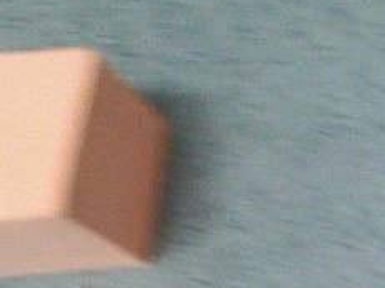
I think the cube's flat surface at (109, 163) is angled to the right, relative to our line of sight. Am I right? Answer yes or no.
Yes.
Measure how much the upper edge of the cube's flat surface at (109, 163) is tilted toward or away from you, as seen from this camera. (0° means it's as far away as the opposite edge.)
2 degrees away from me.
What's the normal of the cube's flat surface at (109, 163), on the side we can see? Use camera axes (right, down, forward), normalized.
x=0.91, y=-0.02, z=-0.41
